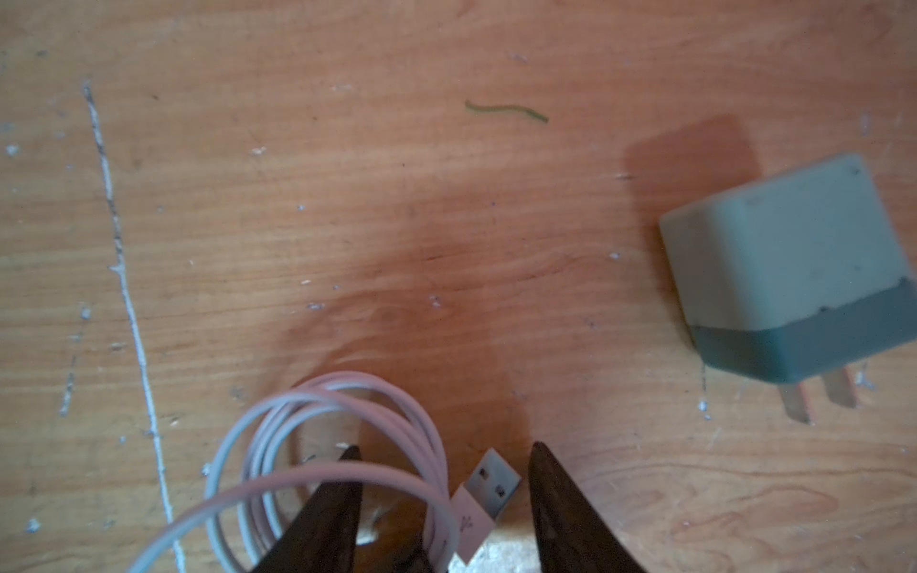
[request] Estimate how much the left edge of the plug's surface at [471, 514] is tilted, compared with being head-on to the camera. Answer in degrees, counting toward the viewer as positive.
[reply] 6
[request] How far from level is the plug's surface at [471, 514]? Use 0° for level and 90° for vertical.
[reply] 8°
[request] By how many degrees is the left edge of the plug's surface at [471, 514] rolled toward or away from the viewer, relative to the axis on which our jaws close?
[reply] 2° toward
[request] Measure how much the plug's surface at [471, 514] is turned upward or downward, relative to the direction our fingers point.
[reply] 35° up
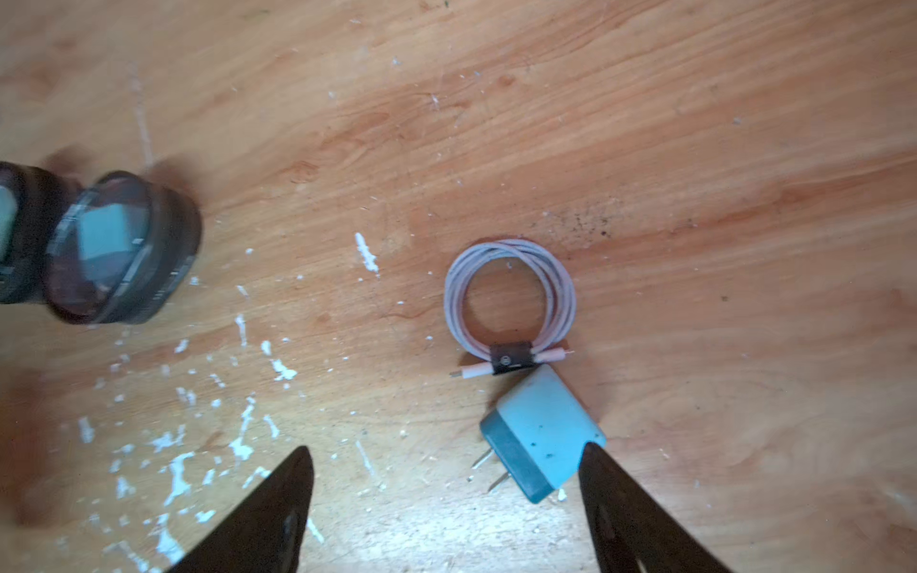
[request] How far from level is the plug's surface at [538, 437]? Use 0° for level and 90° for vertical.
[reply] 3°
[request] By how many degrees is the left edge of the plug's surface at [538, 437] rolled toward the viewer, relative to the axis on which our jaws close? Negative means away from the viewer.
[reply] -10
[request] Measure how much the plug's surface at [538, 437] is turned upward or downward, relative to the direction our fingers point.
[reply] 36° up
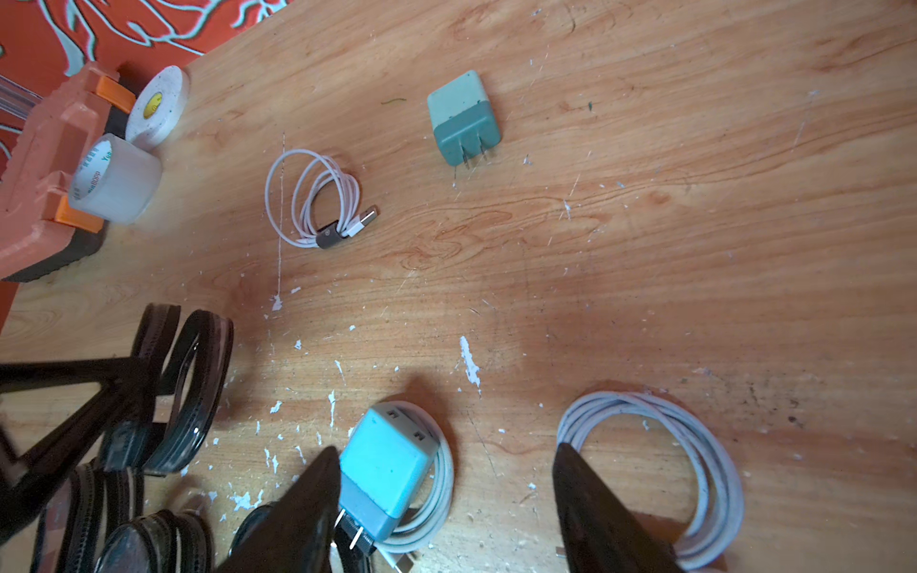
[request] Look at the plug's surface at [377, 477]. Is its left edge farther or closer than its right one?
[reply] farther
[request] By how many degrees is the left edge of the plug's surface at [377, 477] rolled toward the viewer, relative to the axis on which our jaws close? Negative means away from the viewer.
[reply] -16
